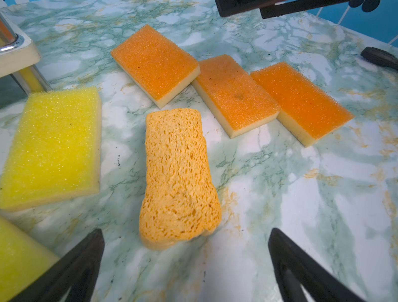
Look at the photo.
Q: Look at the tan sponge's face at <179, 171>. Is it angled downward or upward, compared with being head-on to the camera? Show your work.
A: Normal (right, down, forward): x=0.14, y=-0.52, z=-0.84
Result: Up
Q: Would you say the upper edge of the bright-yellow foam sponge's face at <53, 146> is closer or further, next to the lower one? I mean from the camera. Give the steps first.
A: Normal (right, down, forward): x=0.13, y=-0.52, z=-0.85
Result: Further
